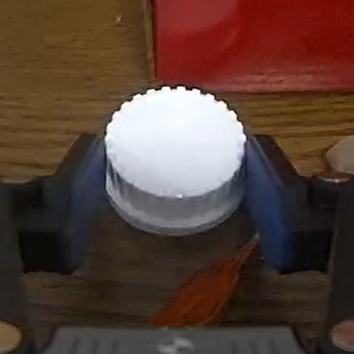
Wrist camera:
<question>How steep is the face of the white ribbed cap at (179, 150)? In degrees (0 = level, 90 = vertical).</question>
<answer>3°</answer>
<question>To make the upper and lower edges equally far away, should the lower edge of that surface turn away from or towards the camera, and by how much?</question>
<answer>turn it away from the camera by 34°</answer>
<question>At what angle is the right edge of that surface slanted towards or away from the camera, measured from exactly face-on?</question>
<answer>0°</answer>
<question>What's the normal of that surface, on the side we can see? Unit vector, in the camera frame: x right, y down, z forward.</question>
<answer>x=0.00, y=-0.52, z=-0.85</answer>
